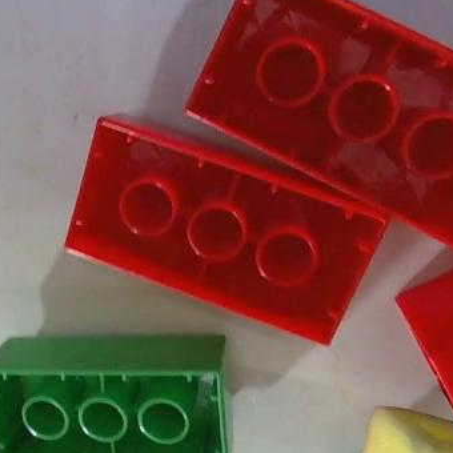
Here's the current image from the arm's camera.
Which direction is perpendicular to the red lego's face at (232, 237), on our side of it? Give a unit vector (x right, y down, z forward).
x=-0.05, y=0.20, z=-0.98
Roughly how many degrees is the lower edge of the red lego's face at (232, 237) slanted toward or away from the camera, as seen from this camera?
13 degrees away from the camera
